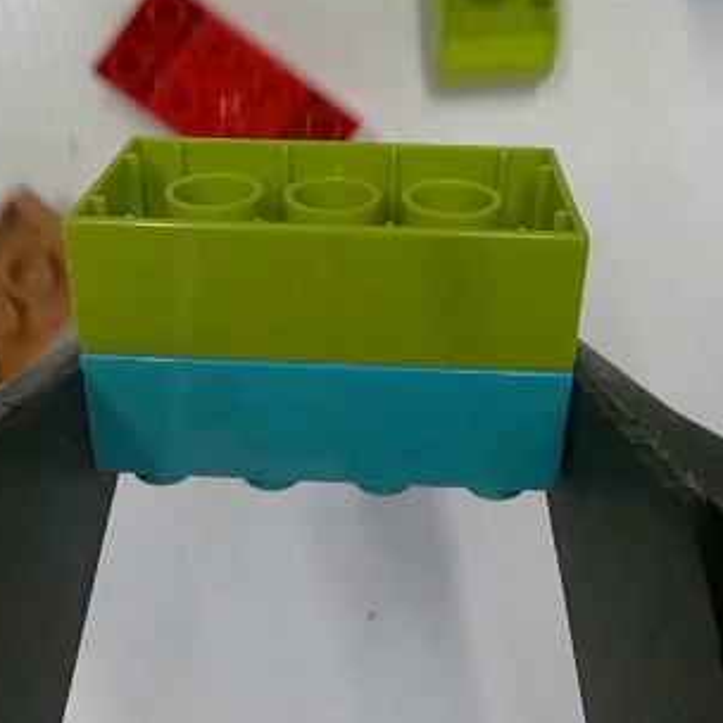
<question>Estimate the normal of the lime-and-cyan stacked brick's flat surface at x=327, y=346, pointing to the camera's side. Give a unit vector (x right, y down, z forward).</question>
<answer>(-0.04, 0.51, -0.86)</answer>
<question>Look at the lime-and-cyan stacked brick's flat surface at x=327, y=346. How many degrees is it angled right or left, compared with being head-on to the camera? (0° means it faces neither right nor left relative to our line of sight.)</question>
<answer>Left by 5 deg</answer>
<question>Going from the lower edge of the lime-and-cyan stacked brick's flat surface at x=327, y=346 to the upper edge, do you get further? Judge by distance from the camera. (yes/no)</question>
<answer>No</answer>
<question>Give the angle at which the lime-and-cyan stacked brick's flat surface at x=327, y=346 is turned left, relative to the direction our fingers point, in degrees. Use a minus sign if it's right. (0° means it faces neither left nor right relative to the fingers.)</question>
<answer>2</answer>
